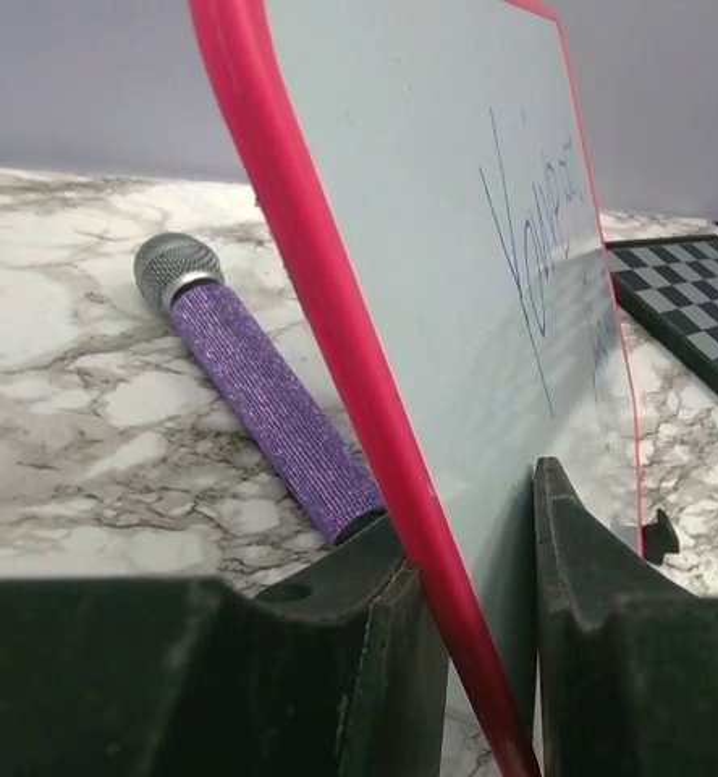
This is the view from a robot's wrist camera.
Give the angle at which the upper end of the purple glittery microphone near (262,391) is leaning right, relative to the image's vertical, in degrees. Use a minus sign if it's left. -35
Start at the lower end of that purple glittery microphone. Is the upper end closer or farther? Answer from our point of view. Farther.
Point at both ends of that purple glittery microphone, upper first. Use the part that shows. (155,238) and (359,529)
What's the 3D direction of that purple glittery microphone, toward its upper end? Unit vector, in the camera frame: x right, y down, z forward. (-0.54, -0.72, 0.44)
